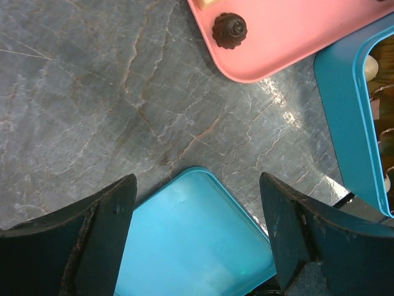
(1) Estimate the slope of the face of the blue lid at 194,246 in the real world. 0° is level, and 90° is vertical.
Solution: 1°
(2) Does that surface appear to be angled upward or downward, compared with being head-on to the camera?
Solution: down
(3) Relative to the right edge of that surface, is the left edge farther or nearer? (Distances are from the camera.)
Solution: nearer
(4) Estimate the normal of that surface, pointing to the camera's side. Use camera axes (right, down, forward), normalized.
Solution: x=0.15, y=0.33, z=-0.93
